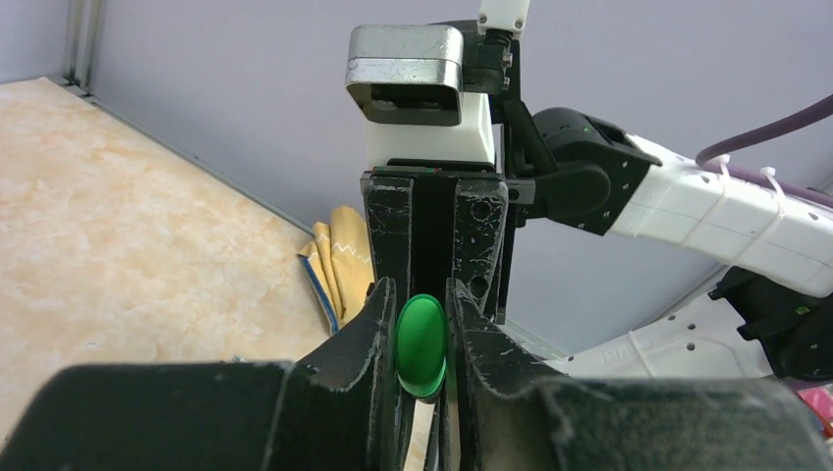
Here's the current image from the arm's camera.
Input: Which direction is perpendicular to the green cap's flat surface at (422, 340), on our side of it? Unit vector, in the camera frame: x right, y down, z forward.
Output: [0.10, -0.51, -0.85]
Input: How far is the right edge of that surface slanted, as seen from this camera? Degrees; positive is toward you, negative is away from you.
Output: -7
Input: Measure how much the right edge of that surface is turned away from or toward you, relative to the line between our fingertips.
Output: 7° away
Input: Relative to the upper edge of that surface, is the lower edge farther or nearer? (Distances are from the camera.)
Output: nearer
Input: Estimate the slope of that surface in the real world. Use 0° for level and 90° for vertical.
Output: 34°
